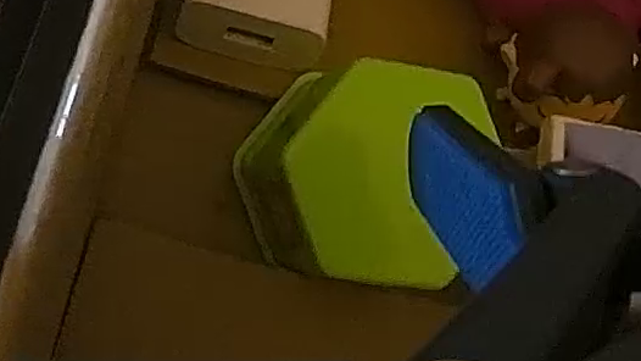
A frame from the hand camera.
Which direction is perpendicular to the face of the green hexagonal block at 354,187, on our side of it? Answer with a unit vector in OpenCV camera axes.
[0.16, 0.07, -0.98]

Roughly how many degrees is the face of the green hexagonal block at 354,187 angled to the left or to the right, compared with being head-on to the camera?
to the right by 11 degrees

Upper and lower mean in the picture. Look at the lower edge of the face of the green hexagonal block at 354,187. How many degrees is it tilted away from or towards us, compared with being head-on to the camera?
away from us by 4 degrees

